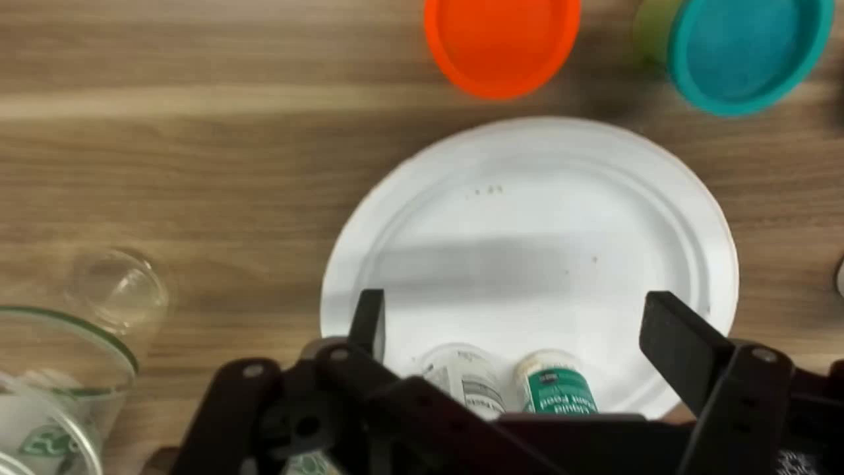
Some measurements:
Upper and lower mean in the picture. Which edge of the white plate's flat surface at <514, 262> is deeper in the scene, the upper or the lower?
The lower edge.
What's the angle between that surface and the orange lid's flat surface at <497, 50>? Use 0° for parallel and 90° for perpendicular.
2 degrees.
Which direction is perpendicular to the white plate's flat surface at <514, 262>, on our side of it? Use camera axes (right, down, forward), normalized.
(0.01, 0.46, -0.89)
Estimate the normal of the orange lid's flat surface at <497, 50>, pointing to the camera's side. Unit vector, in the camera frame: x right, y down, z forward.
(-0.02, 0.43, -0.90)
